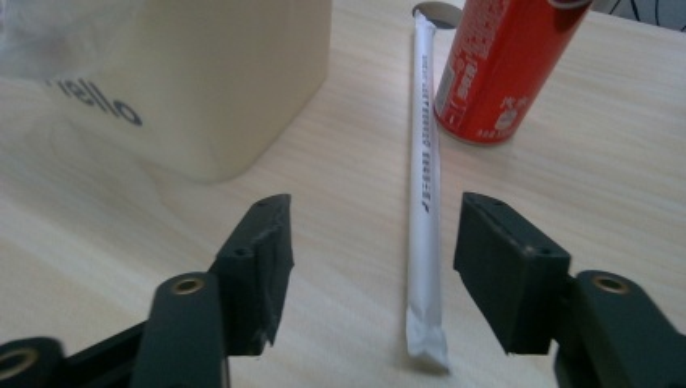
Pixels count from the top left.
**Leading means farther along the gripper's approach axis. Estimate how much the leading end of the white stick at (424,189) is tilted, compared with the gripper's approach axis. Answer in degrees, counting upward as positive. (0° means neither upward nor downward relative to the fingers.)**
38

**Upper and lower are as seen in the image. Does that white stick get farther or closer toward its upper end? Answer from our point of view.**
Farther.

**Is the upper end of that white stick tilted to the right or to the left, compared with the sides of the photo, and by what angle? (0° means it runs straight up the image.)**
0°.

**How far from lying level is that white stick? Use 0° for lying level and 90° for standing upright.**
1°.

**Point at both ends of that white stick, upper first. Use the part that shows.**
(422,11) and (425,367)

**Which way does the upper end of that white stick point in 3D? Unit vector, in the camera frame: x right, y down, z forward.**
(0.12, -0.82, 0.55)

